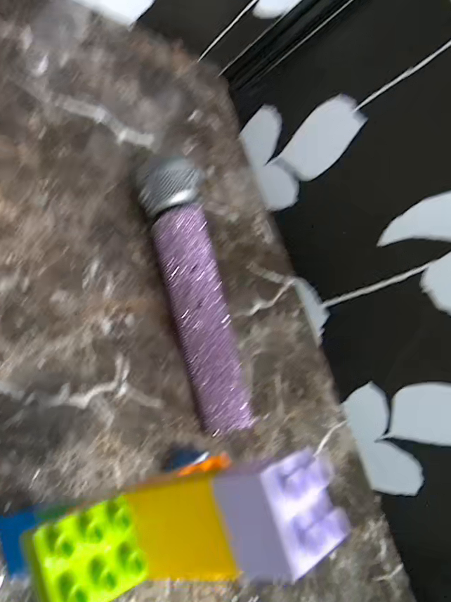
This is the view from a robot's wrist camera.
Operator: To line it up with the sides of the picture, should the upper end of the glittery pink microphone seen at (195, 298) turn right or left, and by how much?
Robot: Turn it right by 15°.
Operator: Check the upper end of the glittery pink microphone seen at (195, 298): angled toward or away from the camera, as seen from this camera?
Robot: Away.
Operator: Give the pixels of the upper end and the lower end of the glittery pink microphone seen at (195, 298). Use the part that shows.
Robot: (156, 156) and (232, 435)
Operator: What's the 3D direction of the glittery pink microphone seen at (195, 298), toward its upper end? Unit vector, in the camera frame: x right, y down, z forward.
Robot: (-0.29, -0.93, 0.22)
